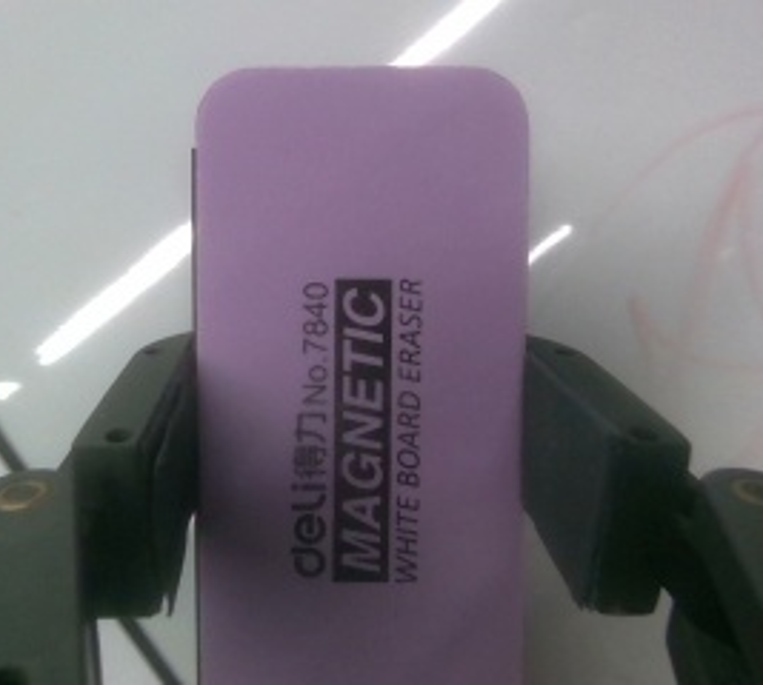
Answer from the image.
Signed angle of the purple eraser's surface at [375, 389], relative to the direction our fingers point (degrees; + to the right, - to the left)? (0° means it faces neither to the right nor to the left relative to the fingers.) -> 0
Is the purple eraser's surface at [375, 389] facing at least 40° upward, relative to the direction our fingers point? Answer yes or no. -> No.
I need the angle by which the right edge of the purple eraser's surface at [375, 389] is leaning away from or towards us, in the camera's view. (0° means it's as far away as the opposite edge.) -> 7° away.
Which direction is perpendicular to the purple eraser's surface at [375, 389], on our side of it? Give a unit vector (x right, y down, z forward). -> (0.13, 0.01, -0.99)
